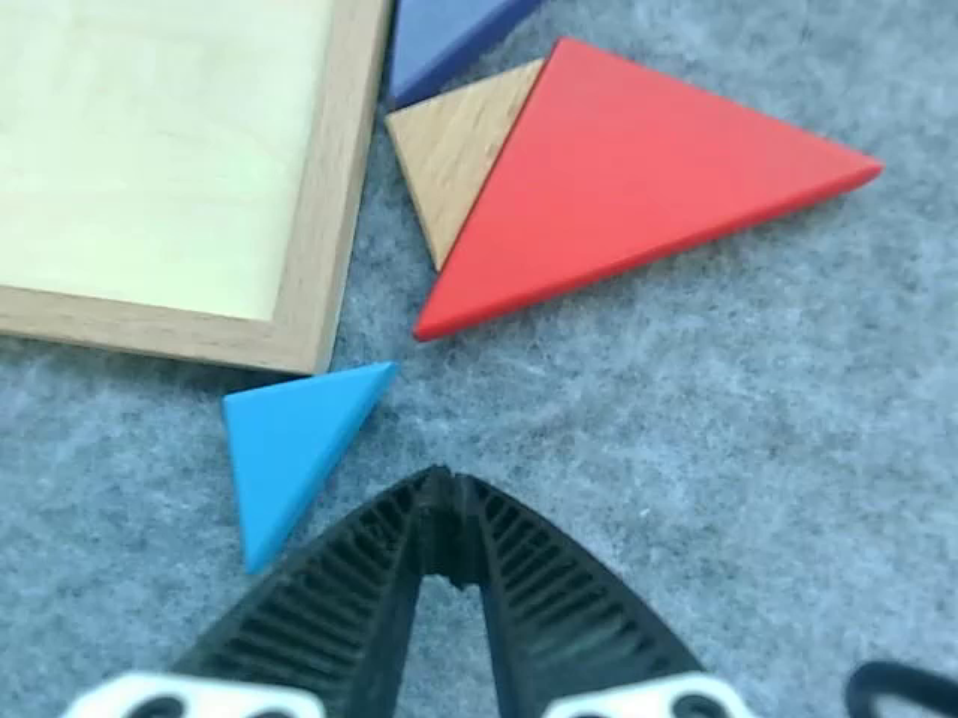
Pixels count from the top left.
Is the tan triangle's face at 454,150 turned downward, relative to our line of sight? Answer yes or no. No.
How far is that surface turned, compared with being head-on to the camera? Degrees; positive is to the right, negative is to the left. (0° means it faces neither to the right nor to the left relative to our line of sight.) -9
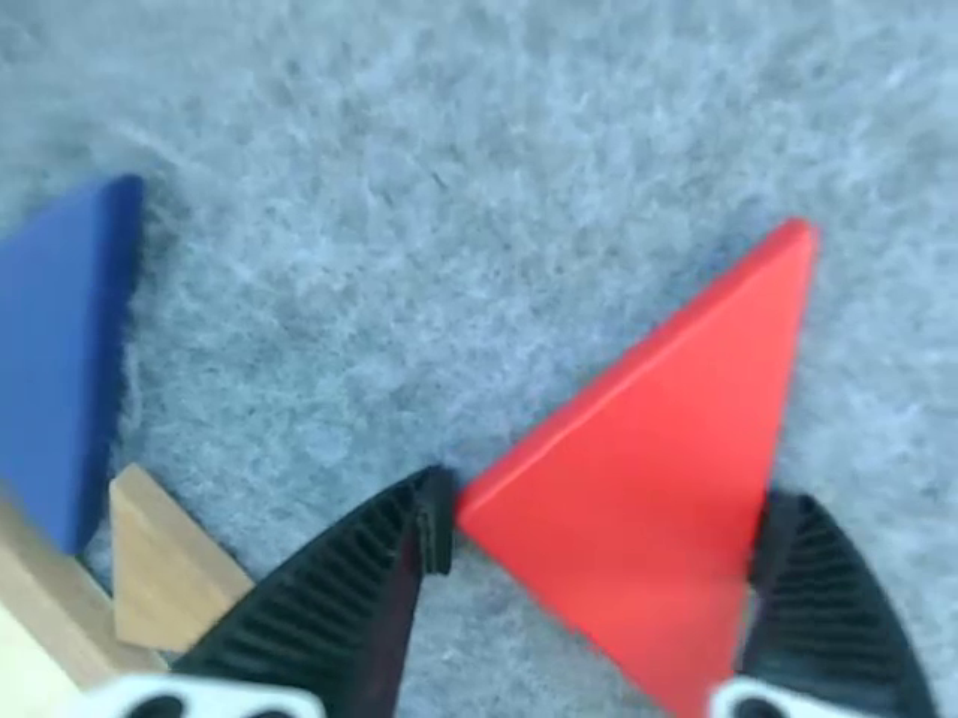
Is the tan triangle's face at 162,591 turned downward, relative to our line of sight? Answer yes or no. Yes.
